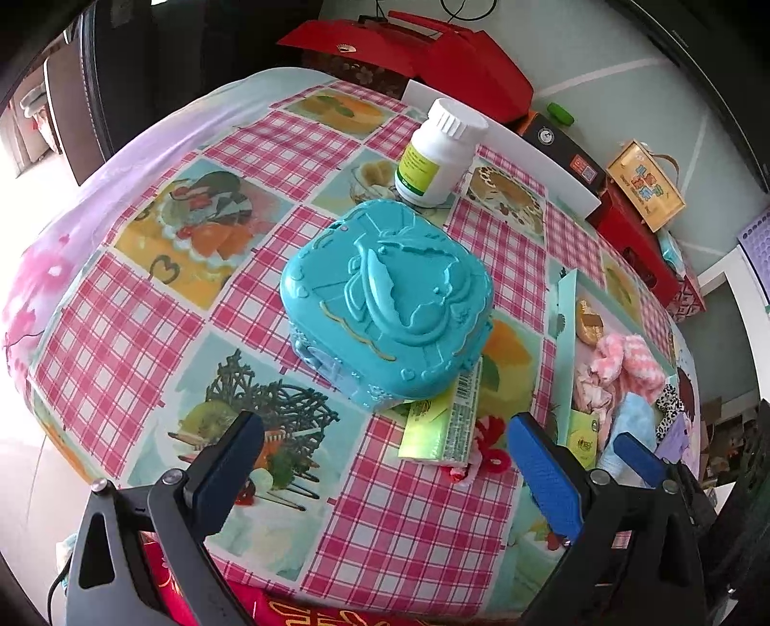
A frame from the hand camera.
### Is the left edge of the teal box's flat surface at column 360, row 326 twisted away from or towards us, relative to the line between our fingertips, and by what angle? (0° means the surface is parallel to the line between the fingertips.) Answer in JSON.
{"direction": "towards", "degrees": 12}

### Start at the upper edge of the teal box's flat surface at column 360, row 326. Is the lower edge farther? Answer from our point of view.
No

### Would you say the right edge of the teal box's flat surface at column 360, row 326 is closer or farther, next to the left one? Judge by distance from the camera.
Farther

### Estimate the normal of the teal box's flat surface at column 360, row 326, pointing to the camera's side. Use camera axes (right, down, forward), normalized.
(0.22, -0.37, -0.90)

